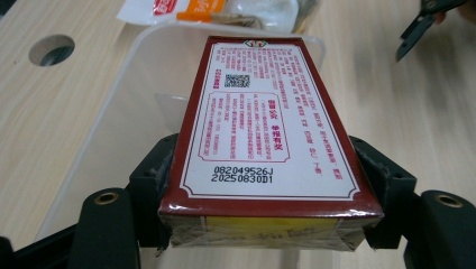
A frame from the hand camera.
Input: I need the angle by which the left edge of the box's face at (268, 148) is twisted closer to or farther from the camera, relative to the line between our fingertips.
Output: Closer by 1°.
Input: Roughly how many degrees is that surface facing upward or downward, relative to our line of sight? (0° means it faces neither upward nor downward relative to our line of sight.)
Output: Up by 40°.
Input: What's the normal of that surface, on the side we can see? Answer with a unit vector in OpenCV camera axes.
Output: [0.01, -0.69, -0.73]
